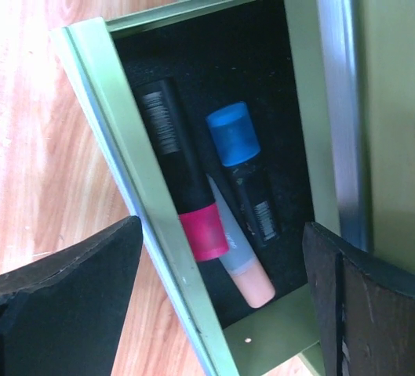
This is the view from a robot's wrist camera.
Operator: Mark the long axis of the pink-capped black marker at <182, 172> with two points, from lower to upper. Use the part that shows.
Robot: <213, 258> and <151, 82>
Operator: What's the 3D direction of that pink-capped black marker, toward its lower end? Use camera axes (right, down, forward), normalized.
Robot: [0.30, 0.91, 0.27]
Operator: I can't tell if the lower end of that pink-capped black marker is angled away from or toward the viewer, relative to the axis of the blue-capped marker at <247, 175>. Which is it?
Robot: toward
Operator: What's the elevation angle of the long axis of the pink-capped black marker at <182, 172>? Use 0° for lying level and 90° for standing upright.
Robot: 11 degrees
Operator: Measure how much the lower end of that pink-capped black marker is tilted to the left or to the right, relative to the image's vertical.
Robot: right by 19 degrees
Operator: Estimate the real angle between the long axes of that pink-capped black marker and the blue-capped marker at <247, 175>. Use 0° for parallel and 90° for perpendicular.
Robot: 15 degrees
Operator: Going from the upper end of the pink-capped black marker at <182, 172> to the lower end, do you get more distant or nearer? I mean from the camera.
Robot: more distant
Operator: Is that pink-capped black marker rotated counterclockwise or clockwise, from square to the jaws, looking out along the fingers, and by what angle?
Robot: CCW by 18 degrees
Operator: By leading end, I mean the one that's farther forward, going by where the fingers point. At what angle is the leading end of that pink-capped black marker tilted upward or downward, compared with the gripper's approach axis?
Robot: up by 58 degrees
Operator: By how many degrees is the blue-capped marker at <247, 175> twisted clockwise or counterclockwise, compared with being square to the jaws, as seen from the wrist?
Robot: CCW by 18 degrees
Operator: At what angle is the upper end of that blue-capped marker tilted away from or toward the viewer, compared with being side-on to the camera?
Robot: toward by 32 degrees
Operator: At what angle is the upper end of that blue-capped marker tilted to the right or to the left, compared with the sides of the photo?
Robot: left by 19 degrees
